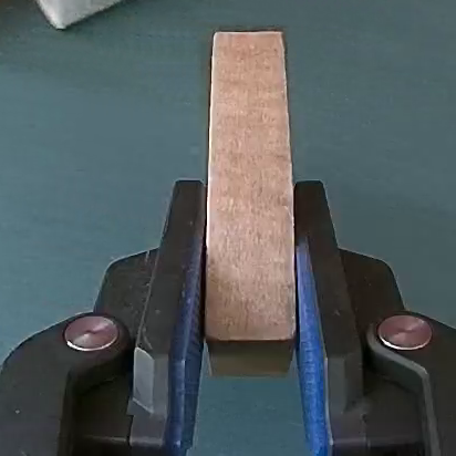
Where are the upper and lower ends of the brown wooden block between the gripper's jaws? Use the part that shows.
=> (251, 31) and (248, 373)
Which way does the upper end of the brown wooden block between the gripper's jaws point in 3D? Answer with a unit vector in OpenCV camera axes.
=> x=0.02, y=-0.94, z=0.34
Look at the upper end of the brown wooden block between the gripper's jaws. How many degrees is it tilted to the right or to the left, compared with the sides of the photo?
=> right by 1 degree
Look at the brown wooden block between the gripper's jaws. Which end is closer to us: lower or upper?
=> lower
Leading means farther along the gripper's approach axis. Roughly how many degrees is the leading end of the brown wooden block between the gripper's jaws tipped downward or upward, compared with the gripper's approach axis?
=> up by 38 degrees
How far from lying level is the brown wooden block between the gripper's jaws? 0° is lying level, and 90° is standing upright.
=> 7 degrees
